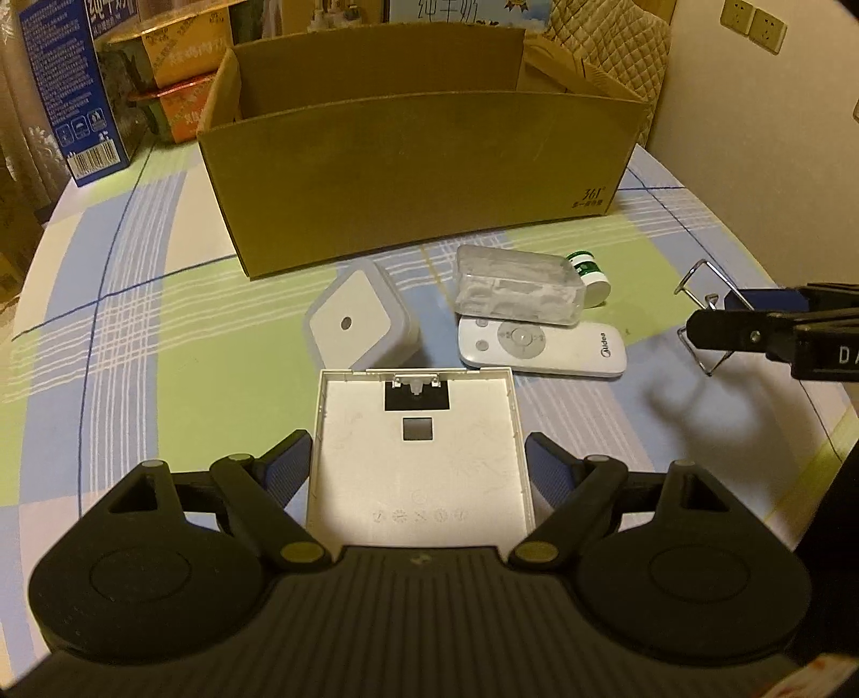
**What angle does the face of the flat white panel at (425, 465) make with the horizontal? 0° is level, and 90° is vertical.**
5 degrees

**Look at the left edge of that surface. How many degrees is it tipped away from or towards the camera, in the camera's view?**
1 degree away

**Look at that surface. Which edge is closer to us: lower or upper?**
Lower

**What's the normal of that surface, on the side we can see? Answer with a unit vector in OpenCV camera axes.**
x=0.00, y=-0.58, z=-0.82

